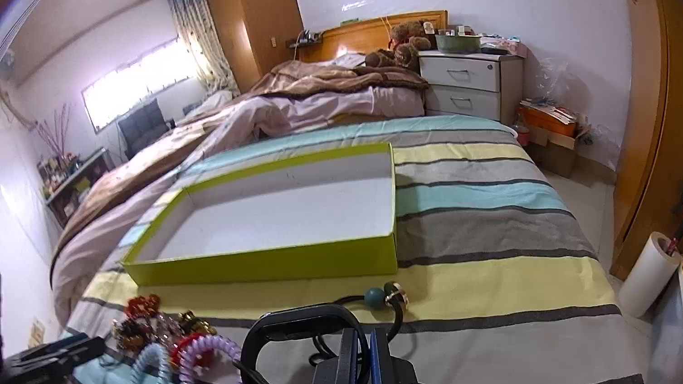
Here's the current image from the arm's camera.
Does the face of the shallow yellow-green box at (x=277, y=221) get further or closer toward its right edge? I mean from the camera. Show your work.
Normal (right, down, forward): [-0.21, -0.84, -0.50]
Result: closer
